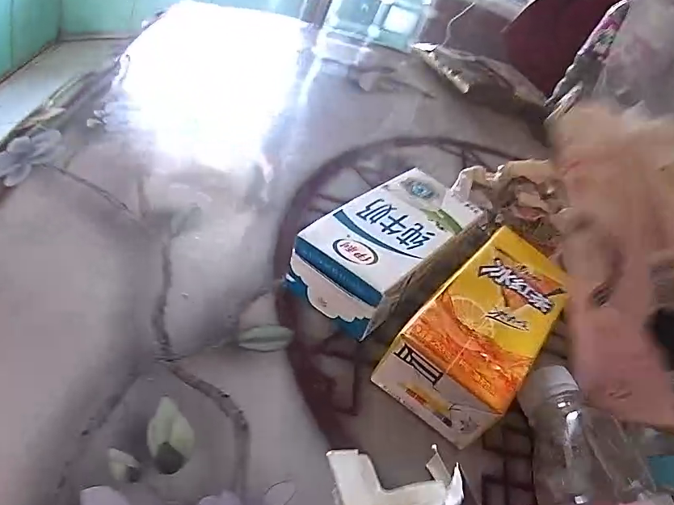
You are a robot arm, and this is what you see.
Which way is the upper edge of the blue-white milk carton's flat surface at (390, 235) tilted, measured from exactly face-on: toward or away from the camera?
Away from the camera
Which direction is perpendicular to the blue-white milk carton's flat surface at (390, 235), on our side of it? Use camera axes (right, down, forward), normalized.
(0.23, -0.72, -0.66)
